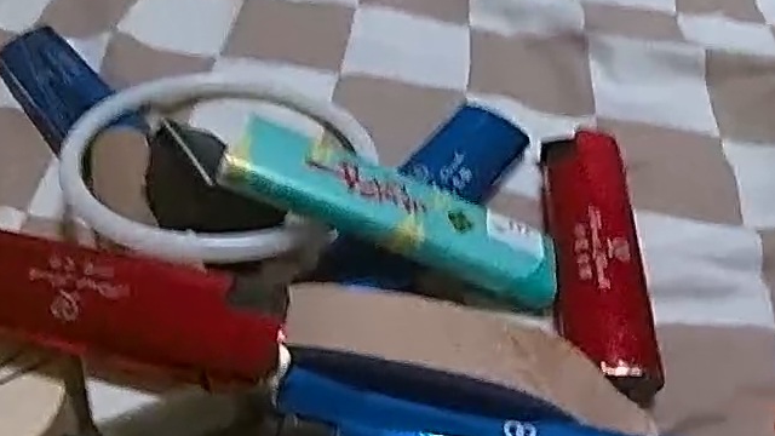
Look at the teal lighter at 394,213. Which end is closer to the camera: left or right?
Left.
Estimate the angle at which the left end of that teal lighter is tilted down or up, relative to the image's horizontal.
Up by 23°.
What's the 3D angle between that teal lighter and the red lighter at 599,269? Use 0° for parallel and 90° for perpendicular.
79°.
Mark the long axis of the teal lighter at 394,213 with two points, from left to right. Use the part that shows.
228,143 and 560,285
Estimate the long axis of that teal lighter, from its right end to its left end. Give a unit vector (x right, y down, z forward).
[-0.91, -0.39, -0.15]
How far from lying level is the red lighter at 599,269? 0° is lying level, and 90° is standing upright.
1°.
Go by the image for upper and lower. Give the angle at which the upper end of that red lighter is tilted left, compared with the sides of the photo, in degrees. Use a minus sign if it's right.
12
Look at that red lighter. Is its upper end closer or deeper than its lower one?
Deeper.
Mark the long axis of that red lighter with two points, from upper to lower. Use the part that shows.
568,133 and 629,406
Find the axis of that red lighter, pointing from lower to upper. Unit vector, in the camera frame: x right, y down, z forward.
[0.00, -0.74, 0.68]
